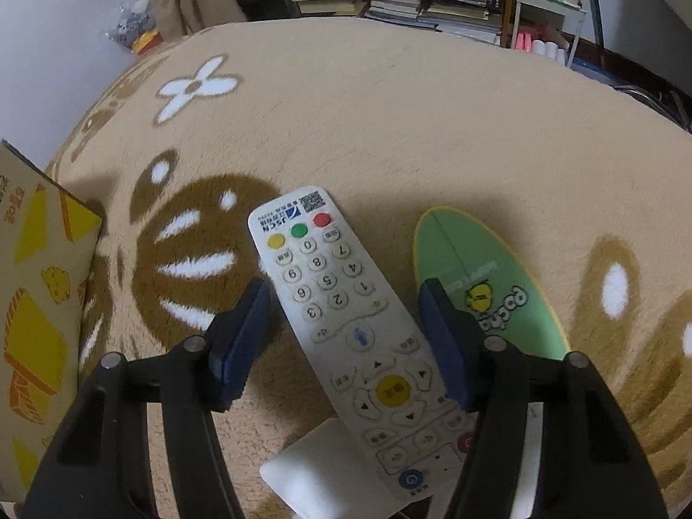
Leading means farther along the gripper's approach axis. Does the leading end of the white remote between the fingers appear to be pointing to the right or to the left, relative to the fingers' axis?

To the left

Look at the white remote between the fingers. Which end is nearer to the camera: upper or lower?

The lower end

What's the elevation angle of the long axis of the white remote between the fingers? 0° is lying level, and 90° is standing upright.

2 degrees

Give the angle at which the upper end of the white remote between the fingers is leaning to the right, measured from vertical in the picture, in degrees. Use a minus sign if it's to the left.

-30

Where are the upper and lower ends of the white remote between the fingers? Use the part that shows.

(281, 194) and (450, 482)

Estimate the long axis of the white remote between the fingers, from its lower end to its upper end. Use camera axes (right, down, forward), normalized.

x=-0.47, y=-0.79, z=0.39

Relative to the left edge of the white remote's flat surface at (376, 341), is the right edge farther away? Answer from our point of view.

Nope

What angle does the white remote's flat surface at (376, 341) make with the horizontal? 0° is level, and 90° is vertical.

8 degrees

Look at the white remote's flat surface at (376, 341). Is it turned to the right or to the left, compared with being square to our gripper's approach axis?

To the left

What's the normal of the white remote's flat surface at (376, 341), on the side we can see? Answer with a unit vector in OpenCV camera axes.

x=-0.28, y=-0.29, z=-0.91

